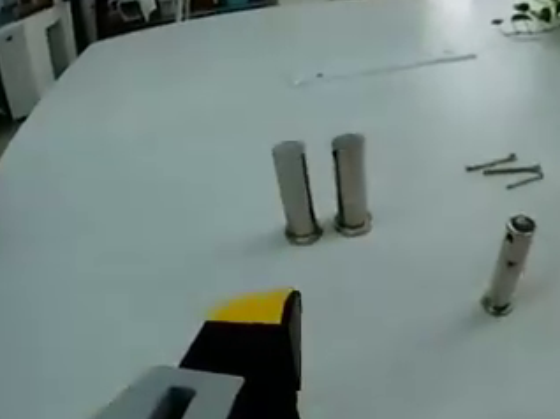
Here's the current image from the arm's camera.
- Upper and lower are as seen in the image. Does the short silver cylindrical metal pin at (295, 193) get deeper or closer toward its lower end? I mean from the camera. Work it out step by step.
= Ends: lower (306, 244); upper (287, 141)
Axis, upper to lower (right, down, forward): (0.17, 0.77, 0.62)
Result: deeper
